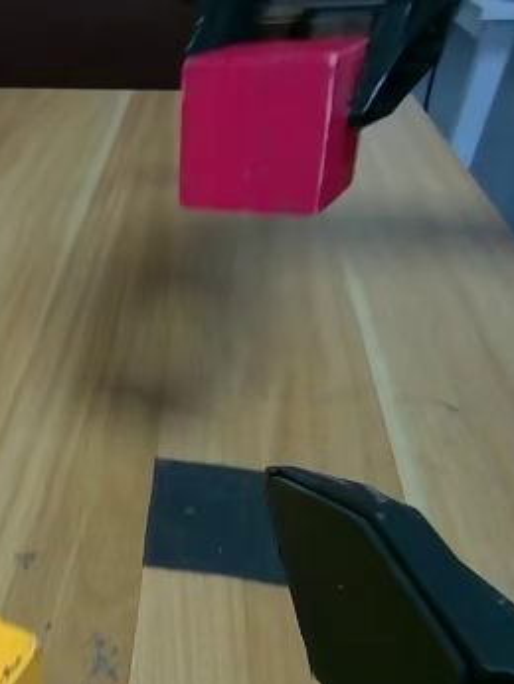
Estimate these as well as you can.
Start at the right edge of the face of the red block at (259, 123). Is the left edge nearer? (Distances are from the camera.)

no

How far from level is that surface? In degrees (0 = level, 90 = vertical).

70°

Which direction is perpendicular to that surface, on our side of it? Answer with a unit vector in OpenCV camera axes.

[-0.16, 0.10, -0.98]

